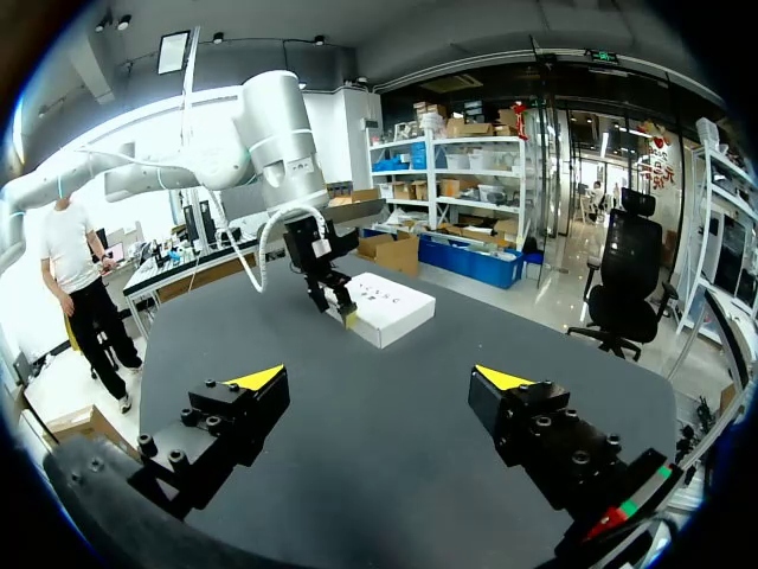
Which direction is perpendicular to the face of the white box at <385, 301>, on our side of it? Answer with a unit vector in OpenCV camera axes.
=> [-0.08, -0.90, -0.43]
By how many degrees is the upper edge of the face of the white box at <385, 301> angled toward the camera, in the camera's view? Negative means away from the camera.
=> -61
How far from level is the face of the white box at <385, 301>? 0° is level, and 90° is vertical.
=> 1°.
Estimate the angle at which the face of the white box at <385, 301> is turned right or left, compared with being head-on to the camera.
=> 8° left.
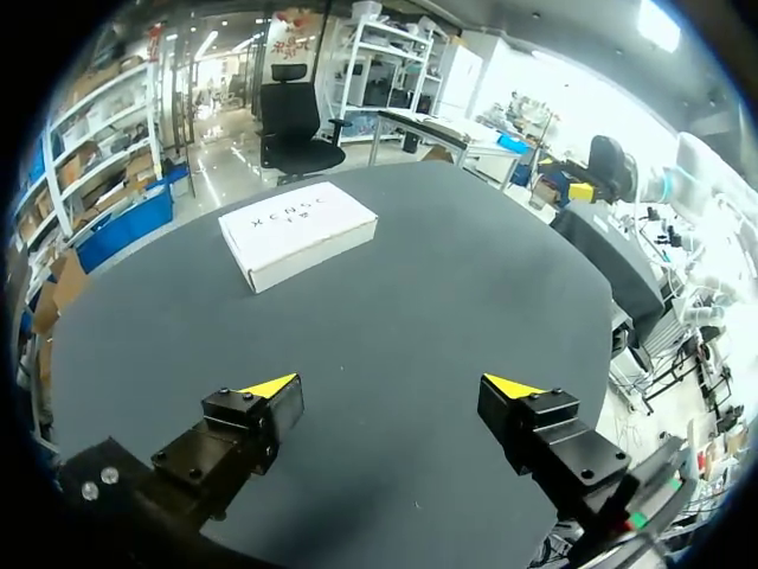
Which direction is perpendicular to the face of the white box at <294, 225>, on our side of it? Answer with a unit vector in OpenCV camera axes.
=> [0.18, -0.66, -0.73]
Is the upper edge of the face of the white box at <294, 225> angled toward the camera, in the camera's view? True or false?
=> False.
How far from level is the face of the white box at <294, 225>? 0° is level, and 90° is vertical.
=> 1°.
